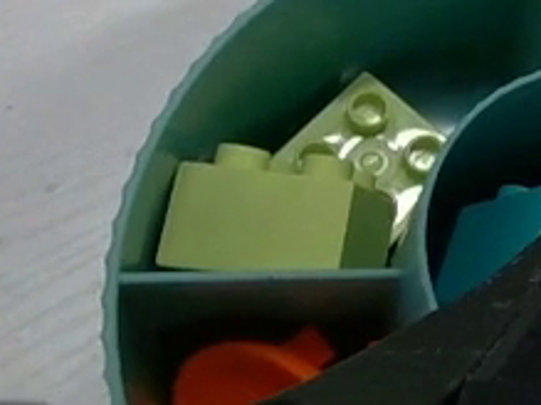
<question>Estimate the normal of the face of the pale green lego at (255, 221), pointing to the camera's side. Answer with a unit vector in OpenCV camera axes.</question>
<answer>(-0.09, -0.45, -0.89)</answer>
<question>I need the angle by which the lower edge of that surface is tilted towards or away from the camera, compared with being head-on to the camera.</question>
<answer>Towards by 26 degrees.</answer>
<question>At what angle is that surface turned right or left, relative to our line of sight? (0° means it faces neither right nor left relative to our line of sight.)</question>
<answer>Left by 6 degrees.</answer>
